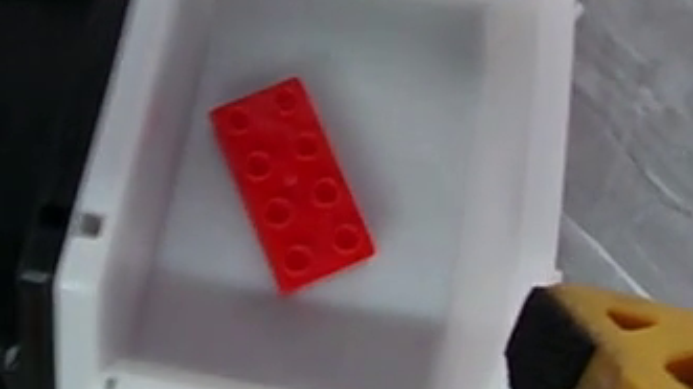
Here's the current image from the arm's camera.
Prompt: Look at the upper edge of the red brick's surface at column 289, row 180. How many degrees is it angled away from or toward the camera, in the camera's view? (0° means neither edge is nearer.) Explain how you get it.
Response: Normal (right, down, forward): [0.04, -0.19, -0.98]
Result: away by 12°

